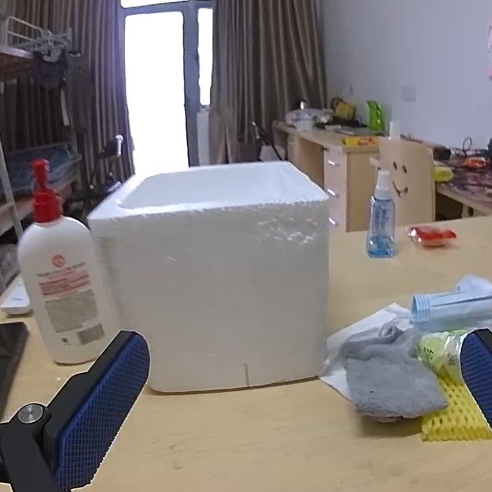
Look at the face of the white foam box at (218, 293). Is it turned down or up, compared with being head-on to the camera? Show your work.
Normal (right, down, forward): (0.07, 0.37, -0.93)
Result: Down

